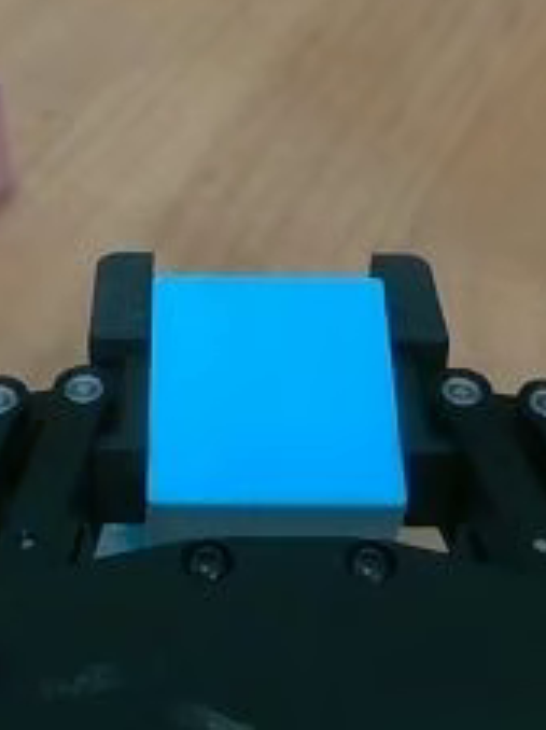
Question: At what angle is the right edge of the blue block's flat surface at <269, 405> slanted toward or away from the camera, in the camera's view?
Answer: 4 degrees away

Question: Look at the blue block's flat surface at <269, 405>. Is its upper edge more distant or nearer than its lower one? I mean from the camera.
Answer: More distant

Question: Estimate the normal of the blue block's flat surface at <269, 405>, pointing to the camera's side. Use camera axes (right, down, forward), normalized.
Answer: x=0.07, y=-0.47, z=-0.88

